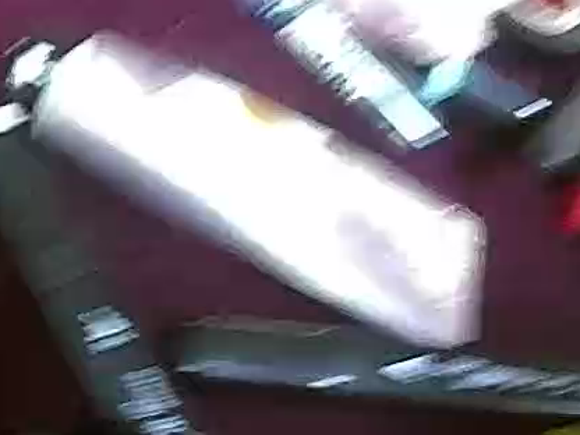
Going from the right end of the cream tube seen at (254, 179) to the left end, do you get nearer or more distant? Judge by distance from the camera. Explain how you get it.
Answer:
Ends: left (17, 53); right (486, 313)
Axis, right to left (right, down, forward): [-0.81, -0.44, -0.40]
Result: nearer
